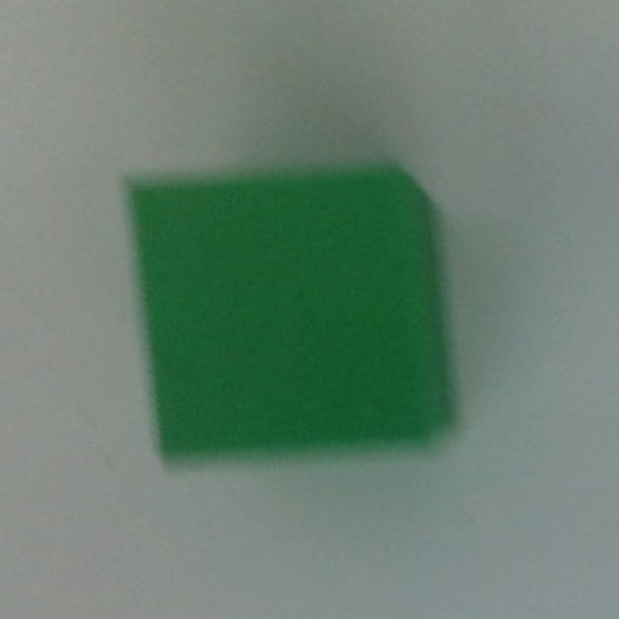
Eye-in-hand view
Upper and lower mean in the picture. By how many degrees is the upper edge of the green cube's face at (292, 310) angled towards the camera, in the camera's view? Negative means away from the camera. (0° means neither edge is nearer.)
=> -1
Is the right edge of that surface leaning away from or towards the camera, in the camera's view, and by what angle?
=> towards the camera by 12 deg
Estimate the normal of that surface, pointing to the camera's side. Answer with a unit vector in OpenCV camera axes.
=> [-0.19, -0.02, -0.98]
